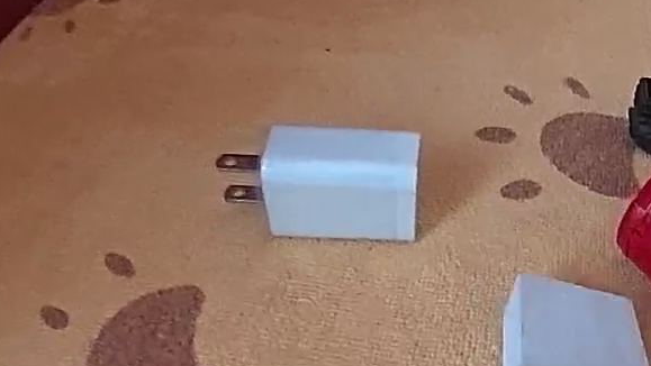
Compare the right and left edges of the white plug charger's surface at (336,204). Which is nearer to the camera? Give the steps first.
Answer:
Normal (right, down, forward): (-0.14, 0.69, -0.71)
Result: The right edge.
